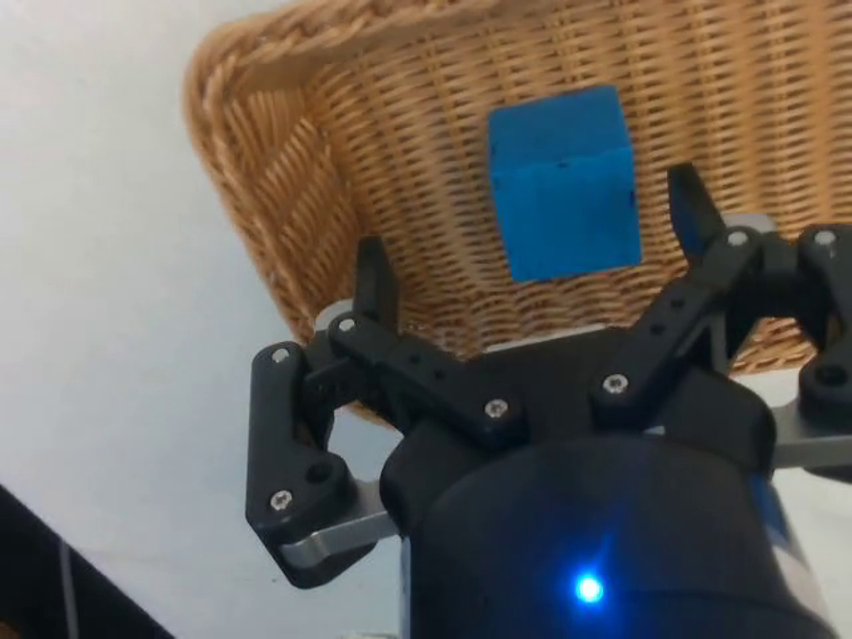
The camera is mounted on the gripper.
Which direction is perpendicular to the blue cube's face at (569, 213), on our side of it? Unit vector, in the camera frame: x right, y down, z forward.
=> [-0.08, 0.69, -0.72]
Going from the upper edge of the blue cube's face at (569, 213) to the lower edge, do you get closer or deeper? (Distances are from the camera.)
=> Deeper
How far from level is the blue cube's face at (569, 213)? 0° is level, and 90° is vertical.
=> 3°
